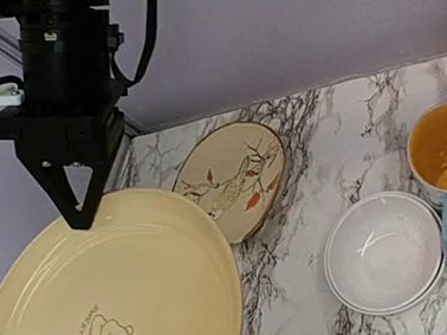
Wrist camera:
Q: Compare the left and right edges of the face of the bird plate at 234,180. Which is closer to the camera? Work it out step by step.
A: Normal (right, down, forward): [-0.58, -0.43, -0.69]
Result: Right.
